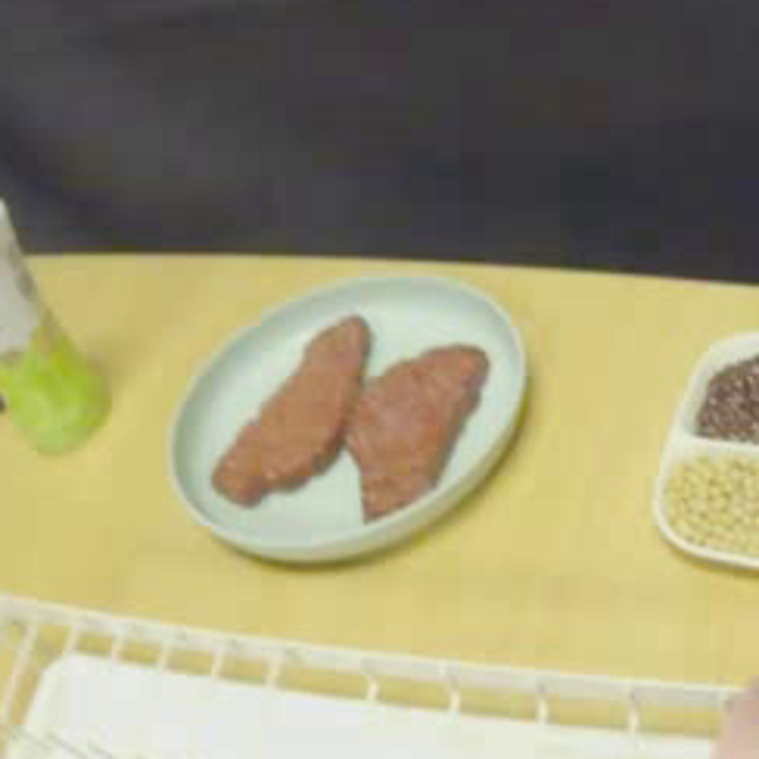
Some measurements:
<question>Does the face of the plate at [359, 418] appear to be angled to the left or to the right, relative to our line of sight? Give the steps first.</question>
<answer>Normal (right, down, forward): x=-0.28, y=-0.71, z=-0.65
Result: Left.</answer>
